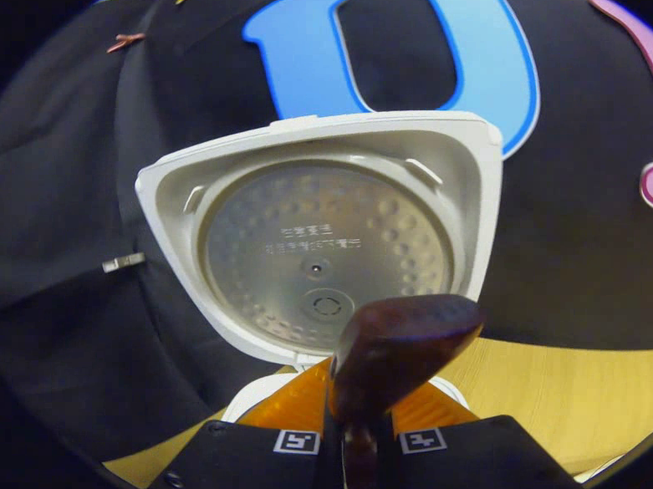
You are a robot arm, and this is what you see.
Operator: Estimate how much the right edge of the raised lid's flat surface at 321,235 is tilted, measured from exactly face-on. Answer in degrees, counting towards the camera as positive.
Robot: 10
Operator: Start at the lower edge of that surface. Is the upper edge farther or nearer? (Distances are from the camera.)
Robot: Nearer.
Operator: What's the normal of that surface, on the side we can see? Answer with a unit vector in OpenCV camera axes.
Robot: x=-0.13, y=0.53, z=-0.84
